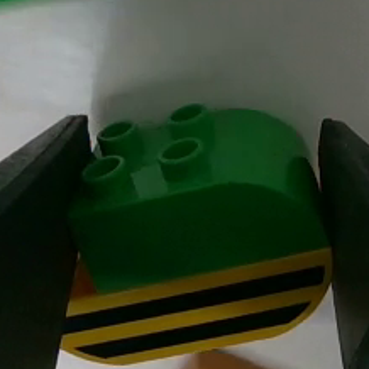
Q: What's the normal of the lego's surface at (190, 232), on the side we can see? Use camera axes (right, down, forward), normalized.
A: (-0.01, 0.54, -0.84)
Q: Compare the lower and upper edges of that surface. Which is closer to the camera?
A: upper
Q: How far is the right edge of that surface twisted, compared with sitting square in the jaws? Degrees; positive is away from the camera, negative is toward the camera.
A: 3
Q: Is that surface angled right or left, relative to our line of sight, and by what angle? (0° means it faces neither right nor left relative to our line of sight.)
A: 0 degrees
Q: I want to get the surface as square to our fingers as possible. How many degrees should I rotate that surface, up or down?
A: turn it 28 degrees down
